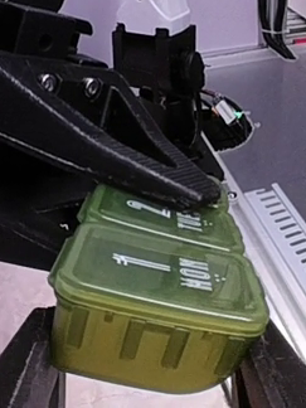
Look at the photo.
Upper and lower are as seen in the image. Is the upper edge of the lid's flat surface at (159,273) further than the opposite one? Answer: Yes.
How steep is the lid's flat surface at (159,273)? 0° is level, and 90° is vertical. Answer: 24 deg.
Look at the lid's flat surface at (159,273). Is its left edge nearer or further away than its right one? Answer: Nearer.
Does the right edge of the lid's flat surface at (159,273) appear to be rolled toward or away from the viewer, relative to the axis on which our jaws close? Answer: Away from the viewer.
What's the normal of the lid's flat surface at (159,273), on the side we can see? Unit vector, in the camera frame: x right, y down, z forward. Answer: (0.22, -0.88, -0.41)
